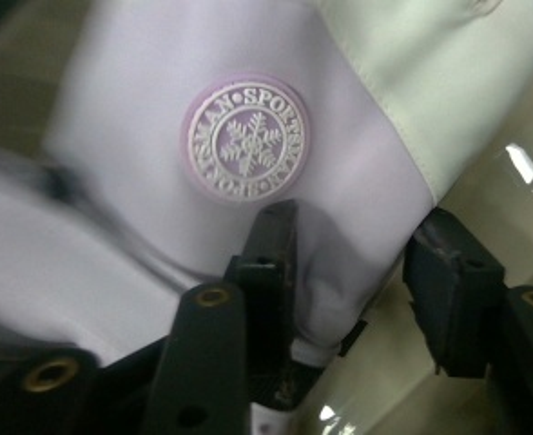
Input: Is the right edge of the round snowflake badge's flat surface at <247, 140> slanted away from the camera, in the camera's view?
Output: no
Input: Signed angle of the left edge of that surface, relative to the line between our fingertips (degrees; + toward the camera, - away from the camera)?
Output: -1
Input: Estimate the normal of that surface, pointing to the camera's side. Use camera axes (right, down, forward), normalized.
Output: x=-0.12, y=0.27, z=-0.95
